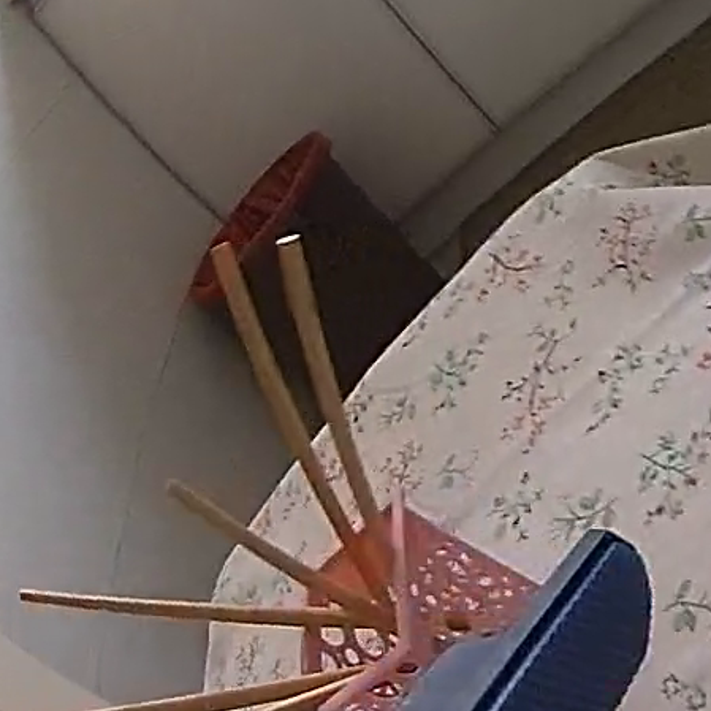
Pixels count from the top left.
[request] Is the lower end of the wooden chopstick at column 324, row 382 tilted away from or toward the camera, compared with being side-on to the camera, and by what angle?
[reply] Away from the camera by 19 deg
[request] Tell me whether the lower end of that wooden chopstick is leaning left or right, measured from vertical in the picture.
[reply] Right
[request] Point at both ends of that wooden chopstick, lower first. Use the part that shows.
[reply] column 373, row 524 and column 286, row 237
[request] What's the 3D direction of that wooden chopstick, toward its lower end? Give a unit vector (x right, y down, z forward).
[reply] [0.27, 0.91, 0.31]
